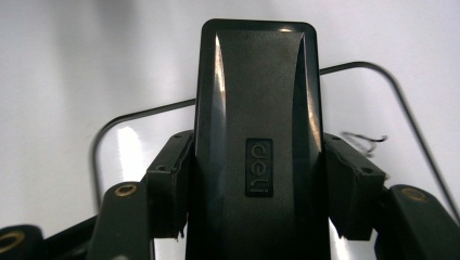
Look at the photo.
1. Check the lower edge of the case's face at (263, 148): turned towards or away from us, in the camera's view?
Towards
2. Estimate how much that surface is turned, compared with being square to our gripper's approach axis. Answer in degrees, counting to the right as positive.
-1
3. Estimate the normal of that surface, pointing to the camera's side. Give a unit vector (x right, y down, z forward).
[-0.01, -0.23, -0.97]
